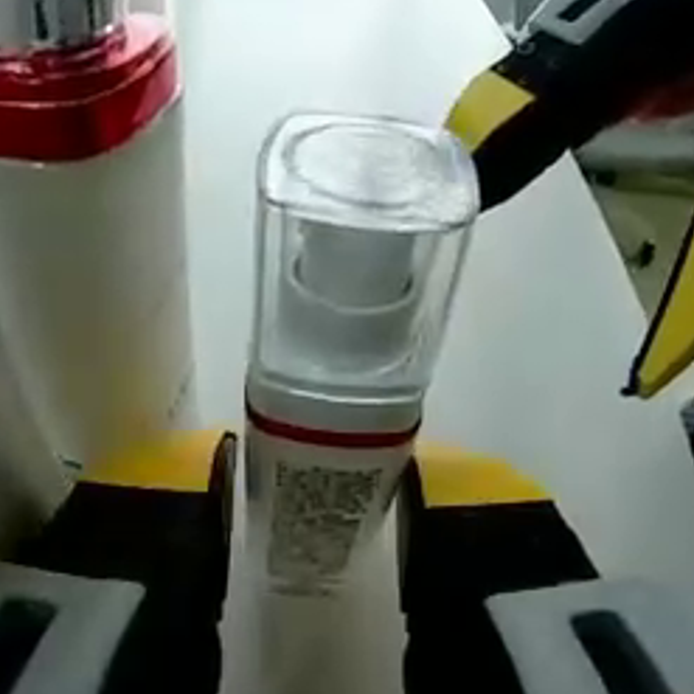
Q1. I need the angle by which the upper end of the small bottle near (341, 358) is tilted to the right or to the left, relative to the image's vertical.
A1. right by 9°

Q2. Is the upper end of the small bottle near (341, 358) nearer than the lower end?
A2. yes

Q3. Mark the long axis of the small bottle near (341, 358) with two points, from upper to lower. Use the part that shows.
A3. (377, 118) and (298, 593)

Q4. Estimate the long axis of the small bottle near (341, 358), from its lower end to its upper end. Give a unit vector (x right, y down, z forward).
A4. [0.12, -0.73, -0.67]

